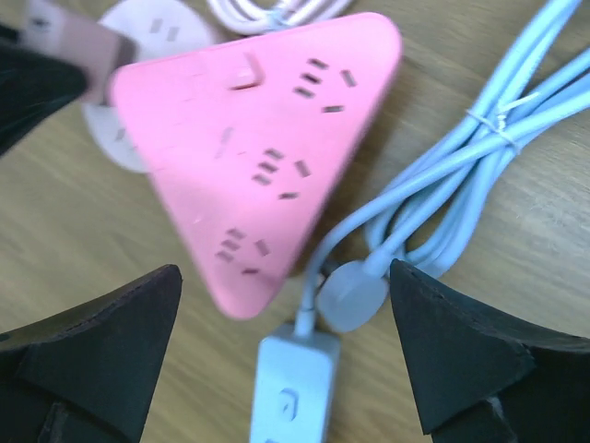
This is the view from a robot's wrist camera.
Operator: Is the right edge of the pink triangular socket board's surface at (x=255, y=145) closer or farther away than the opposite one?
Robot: closer
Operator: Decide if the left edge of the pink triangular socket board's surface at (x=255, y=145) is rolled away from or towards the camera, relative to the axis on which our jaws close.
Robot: away from the camera
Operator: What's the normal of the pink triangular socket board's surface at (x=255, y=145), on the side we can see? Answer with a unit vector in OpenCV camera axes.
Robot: x=-0.22, y=0.19, z=-0.96
